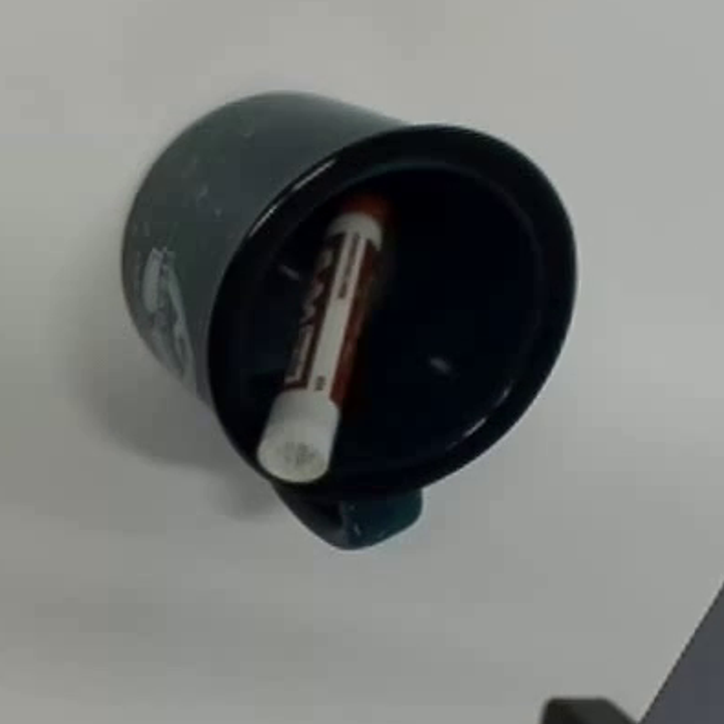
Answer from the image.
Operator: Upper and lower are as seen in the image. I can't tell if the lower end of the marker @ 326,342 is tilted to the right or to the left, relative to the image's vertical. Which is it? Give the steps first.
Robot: Ends: lower 288,482; upper 367,194
Result: Left
